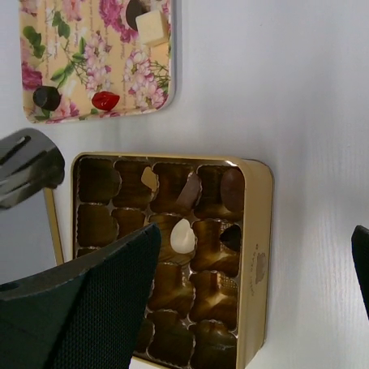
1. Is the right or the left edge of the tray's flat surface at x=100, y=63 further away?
Left
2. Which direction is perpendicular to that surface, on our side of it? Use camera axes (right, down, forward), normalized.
(-0.57, 0.04, -0.82)
